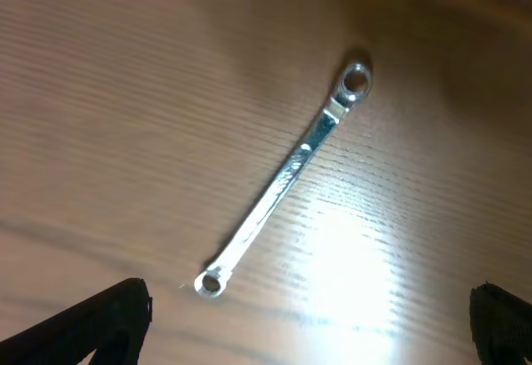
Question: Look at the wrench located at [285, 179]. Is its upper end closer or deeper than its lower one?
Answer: Closer.

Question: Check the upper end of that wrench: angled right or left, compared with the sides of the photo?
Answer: Right.

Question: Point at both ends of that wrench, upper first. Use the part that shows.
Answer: [366, 66] and [201, 296]

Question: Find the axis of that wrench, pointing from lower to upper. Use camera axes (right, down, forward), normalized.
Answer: (0.52, -0.76, -0.39)

